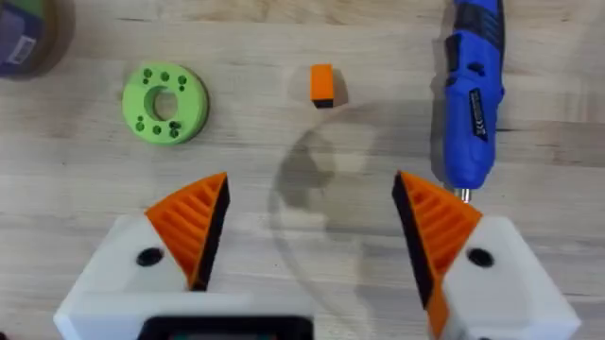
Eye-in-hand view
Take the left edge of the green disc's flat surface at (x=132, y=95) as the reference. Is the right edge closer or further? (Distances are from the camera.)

closer

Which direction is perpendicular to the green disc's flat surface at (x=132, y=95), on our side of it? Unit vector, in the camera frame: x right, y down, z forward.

x=-0.09, y=0.09, z=-0.99

